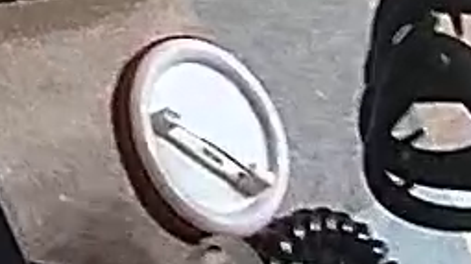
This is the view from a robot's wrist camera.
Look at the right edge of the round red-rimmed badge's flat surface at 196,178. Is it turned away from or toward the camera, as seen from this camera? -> away
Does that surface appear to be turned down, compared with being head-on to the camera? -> nope
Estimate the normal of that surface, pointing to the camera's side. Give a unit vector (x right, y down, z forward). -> (0.69, -0.37, -0.62)
